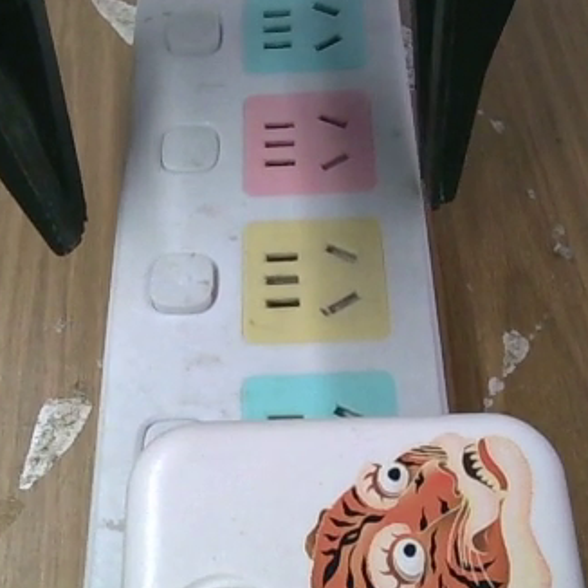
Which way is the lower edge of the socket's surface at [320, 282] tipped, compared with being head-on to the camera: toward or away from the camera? toward
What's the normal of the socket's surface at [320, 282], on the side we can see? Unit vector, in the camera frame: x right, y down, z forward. (-0.03, -0.51, -0.86)
